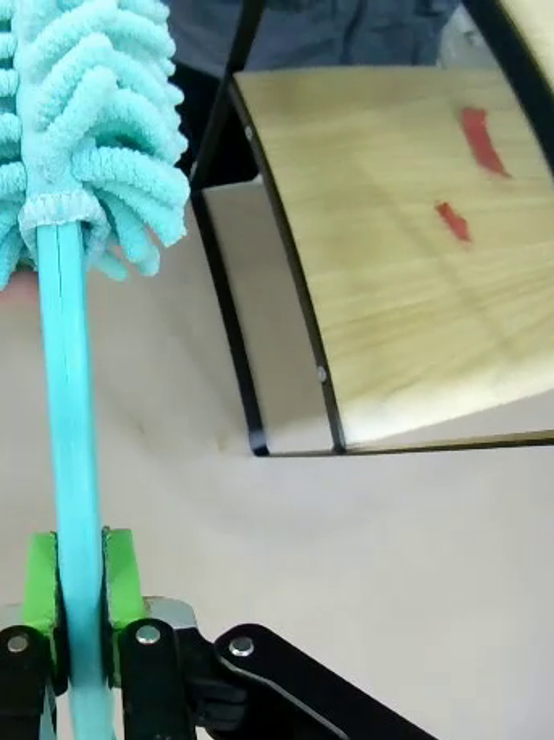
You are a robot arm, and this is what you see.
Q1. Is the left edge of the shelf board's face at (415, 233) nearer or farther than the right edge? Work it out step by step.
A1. Normal (right, down, forward): (0.29, -0.15, -0.95)
Result: Nearer.

